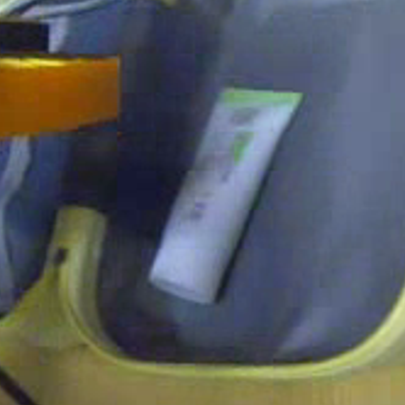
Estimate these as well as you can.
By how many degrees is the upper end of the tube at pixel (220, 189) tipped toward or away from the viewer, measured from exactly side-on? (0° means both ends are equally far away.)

24° away

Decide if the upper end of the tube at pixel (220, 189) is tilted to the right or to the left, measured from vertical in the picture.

right

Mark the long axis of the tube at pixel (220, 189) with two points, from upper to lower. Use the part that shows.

(267, 80) and (180, 298)

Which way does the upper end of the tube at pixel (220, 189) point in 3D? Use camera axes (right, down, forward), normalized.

(0.35, -0.86, 0.37)

